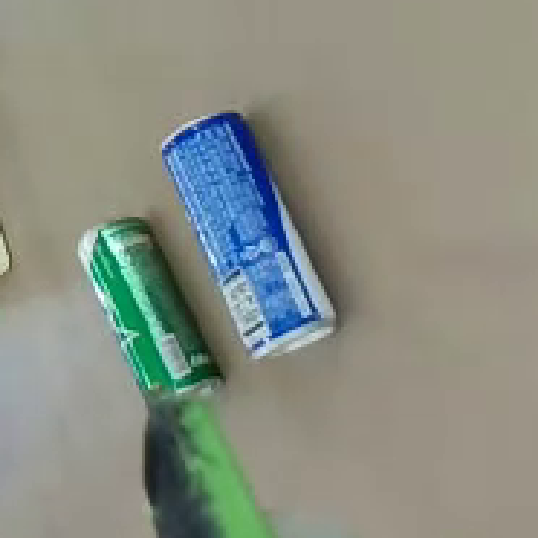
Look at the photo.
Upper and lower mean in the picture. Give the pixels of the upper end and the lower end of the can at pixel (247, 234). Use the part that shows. (193, 122) and (299, 348)
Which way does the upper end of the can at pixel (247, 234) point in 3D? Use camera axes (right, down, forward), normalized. x=-0.42, y=-0.88, z=0.21
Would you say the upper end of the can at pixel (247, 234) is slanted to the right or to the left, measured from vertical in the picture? to the left
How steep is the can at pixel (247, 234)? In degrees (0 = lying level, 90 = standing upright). 0°
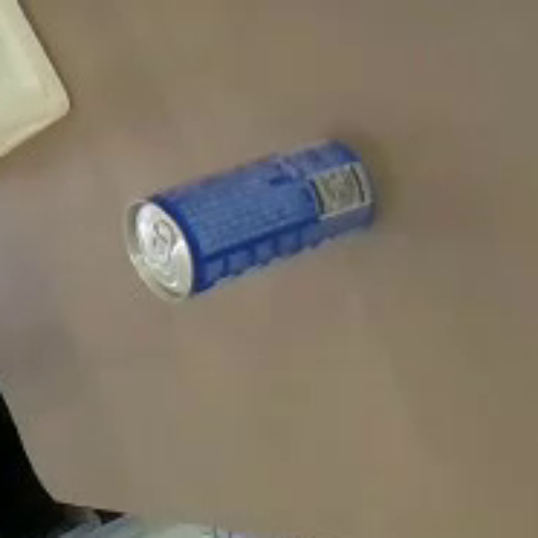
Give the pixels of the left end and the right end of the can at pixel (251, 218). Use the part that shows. (133, 263) and (369, 177)
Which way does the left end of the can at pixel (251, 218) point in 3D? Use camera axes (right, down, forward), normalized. x=-0.75, y=0.32, z=-0.58
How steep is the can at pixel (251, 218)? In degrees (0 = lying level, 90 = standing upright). 88°
